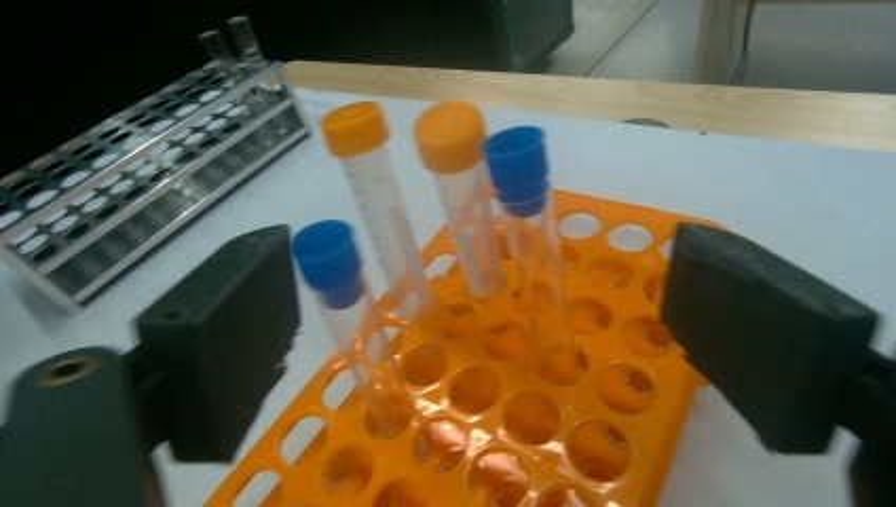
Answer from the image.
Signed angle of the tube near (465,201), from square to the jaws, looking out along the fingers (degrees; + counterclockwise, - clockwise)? 14
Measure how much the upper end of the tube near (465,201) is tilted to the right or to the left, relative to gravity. right by 1 degree
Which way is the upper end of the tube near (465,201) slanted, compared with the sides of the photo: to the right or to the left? left
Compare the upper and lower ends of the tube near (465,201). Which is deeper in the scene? lower
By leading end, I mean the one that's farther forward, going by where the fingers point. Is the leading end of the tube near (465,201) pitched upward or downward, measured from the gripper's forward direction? down
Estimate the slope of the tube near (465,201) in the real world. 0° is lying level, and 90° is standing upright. 81 degrees
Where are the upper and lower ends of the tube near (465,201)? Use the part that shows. (442,103) and (488,296)
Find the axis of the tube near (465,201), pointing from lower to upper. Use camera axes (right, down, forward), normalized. x=-0.19, y=-0.59, z=-0.79
